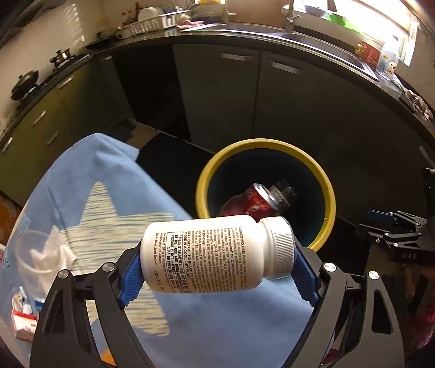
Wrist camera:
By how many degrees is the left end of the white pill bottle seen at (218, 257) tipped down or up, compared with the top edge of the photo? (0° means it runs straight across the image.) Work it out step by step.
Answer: Ends: left (140, 260); right (296, 243)
Result: 6° down
